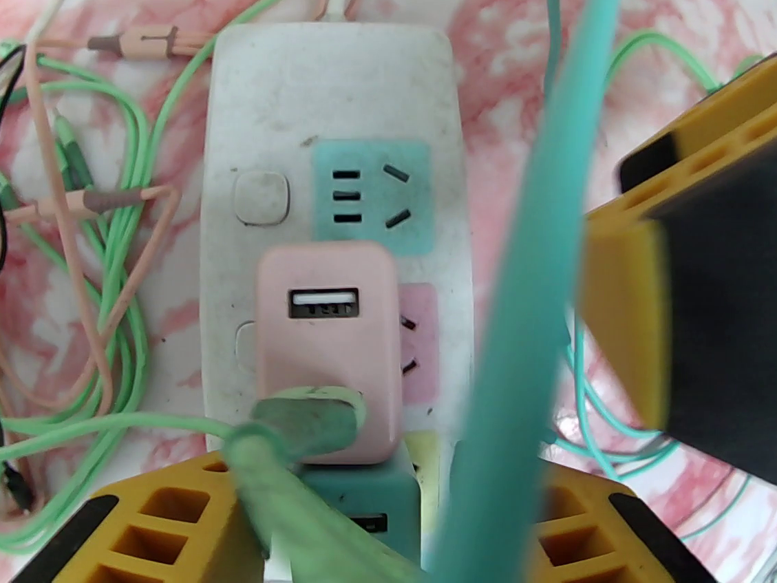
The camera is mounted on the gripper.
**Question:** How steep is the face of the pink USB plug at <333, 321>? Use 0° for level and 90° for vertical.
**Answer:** 6°

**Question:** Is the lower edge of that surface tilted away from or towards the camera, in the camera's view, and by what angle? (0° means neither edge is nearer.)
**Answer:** towards by 1°

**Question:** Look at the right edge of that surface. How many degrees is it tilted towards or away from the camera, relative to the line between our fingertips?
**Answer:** towards by 4°

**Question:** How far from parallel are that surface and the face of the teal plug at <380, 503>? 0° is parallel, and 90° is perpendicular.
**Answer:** 8°

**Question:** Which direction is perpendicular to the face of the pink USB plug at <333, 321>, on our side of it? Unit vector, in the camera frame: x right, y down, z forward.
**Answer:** x=0.04, y=-0.07, z=-1.00

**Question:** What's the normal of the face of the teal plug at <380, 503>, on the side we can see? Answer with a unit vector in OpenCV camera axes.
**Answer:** x=0.09, y=0.06, z=-0.99

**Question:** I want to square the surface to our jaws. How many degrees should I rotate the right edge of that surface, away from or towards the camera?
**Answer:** turn it away from the camera by 1°

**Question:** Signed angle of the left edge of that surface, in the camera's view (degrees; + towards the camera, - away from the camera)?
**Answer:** 5

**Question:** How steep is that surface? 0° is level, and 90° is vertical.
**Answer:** 7°

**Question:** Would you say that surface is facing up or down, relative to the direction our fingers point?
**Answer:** up

